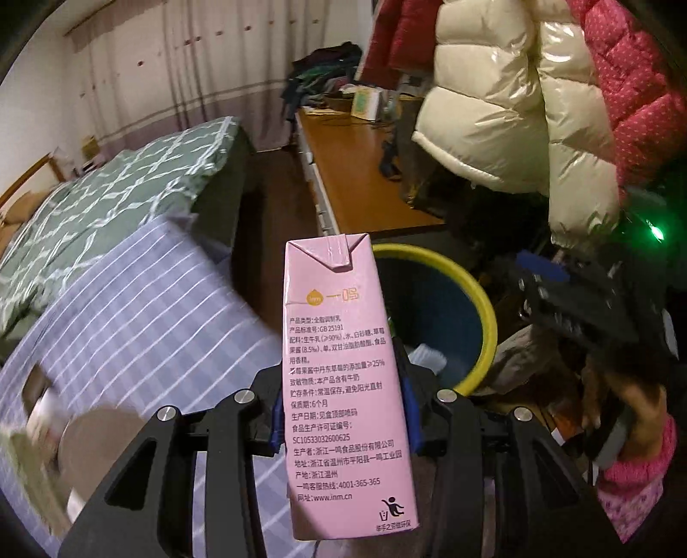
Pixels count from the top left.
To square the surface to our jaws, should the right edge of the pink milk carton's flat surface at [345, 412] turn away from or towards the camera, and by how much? Turn it away from the camera by 2°
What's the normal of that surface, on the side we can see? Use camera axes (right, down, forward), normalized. x=-0.01, y=-0.59, z=-0.81
